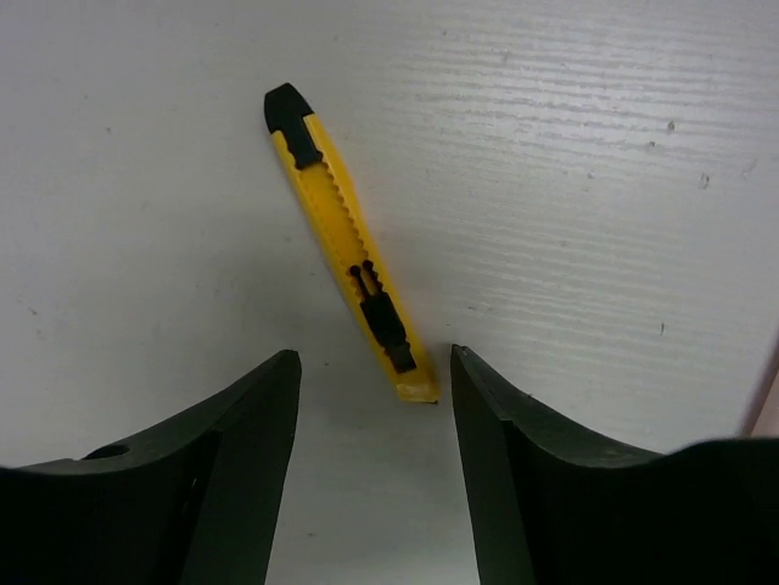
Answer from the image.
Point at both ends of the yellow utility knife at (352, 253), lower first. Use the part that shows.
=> (423, 407) and (275, 88)
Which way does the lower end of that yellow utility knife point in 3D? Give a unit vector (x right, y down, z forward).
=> x=0.41, y=0.89, z=0.19
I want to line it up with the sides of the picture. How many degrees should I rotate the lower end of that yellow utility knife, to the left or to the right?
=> Turn it left by 25°.
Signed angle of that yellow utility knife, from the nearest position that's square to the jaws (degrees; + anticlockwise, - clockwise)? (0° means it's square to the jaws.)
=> 28
